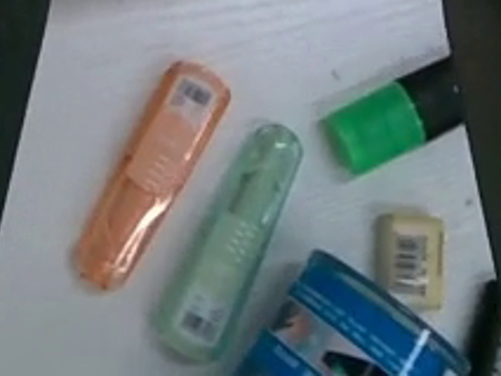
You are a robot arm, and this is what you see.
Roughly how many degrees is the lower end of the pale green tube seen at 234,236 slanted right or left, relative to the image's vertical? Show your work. Ends: lower 181,356; upper 282,126
Result: Left by 24 degrees
